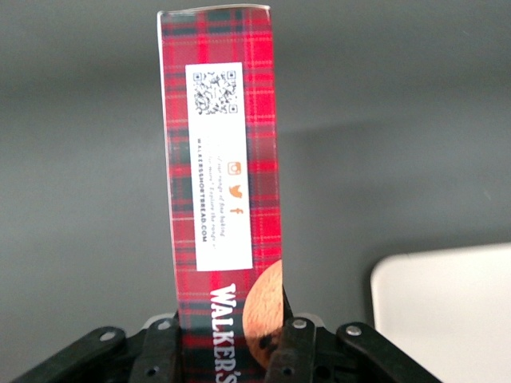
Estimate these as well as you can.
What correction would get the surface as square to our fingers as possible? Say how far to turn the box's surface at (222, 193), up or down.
Turn it 6° down
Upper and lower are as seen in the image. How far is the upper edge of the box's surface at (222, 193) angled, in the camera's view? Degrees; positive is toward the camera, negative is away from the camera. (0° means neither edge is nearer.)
3
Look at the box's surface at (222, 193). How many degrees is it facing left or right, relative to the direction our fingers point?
0°
